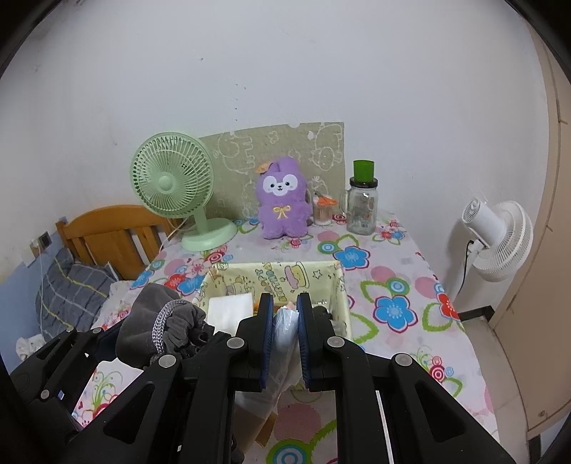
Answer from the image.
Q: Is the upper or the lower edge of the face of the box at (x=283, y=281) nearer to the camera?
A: upper
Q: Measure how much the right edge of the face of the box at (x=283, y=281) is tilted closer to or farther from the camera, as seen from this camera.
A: closer by 7 deg
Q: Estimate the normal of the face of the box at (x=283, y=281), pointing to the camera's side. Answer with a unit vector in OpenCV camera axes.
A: (-0.09, 0.38, -0.92)
